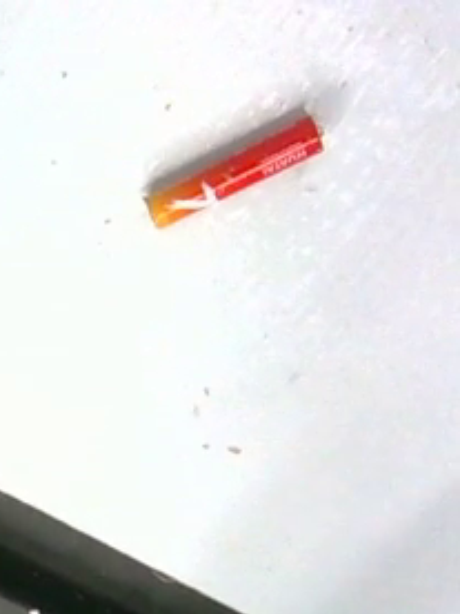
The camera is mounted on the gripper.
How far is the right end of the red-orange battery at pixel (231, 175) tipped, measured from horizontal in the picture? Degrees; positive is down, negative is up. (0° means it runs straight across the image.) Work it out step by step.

Ends: right (320, 131); left (151, 215)
Result: -27

